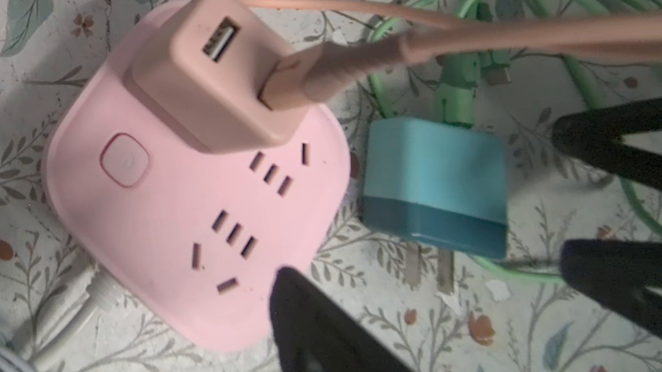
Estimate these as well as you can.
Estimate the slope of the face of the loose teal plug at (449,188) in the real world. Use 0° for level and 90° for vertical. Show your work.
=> Normal (right, down, forward): x=0.52, y=-0.03, z=-0.85
Up: x=0.62, y=0.00, z=-0.78
Result: 7 deg
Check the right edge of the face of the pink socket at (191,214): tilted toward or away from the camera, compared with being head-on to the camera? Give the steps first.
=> Normal (right, down, forward): x=0.62, y=-0.01, z=-0.78
Result: away
